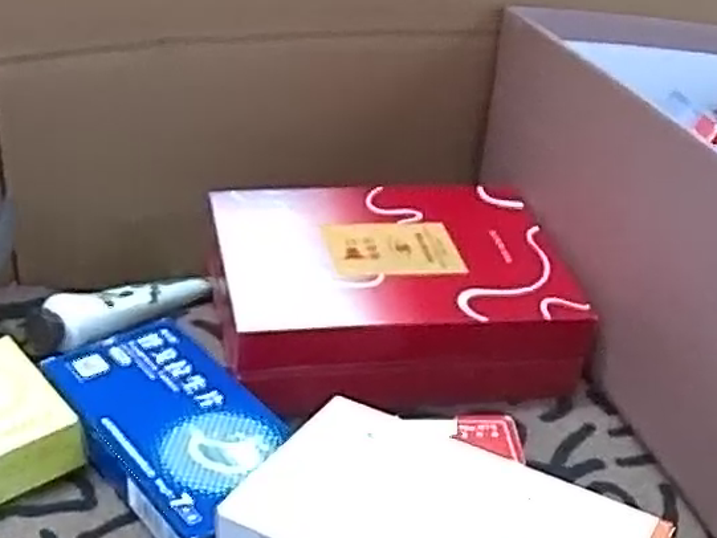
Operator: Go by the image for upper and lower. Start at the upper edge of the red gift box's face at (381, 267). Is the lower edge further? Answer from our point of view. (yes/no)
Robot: no
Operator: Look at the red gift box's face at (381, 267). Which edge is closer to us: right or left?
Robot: the left edge
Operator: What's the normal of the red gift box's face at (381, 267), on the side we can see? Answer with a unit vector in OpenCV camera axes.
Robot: x=0.10, y=-0.83, z=-0.55
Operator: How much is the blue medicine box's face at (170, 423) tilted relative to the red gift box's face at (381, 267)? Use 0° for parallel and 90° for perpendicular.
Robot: 4 degrees
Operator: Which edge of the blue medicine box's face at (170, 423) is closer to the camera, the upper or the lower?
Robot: the lower edge
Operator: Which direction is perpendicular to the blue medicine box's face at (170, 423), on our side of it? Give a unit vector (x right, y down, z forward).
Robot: x=0.07, y=-0.86, z=-0.50
